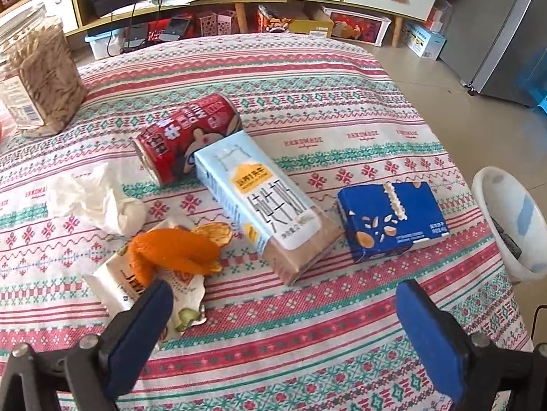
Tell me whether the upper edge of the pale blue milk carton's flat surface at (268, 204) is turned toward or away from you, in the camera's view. Away
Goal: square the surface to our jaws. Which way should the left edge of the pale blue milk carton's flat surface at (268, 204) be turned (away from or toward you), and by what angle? Turn it 8 deg away from me
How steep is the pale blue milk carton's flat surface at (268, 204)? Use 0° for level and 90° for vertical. 0 deg
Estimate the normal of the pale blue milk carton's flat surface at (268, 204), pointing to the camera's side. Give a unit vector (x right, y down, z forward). (0.12, -0.51, -0.85)
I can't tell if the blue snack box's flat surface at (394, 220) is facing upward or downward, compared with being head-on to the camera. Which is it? Up
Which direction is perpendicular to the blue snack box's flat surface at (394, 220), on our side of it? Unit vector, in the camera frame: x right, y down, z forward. (0.07, -0.52, -0.85)
